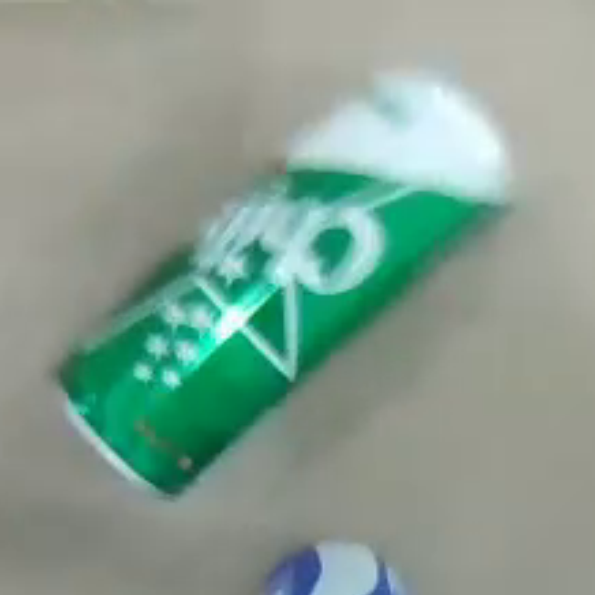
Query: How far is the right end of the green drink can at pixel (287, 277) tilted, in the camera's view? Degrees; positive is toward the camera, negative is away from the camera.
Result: -1
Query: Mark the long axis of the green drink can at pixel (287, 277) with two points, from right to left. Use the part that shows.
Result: (478, 108) and (104, 456)
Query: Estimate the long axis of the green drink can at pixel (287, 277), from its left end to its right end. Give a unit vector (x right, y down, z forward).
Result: (0.72, -0.69, 0.01)
